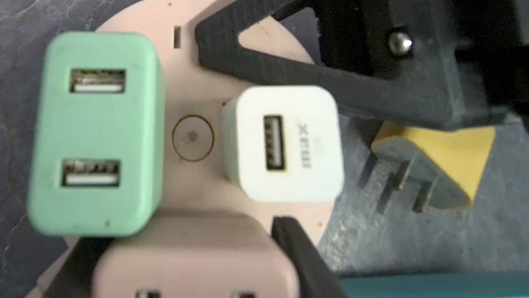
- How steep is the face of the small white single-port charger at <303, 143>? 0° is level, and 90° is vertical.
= 20 degrees.
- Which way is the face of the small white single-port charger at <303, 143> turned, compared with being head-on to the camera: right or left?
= Right.
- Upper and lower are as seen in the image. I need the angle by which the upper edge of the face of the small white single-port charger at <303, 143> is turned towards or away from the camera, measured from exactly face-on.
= 2 degrees towards.
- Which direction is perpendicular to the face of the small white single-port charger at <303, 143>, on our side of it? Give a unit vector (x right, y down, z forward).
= [0.22, 0.06, -0.97]
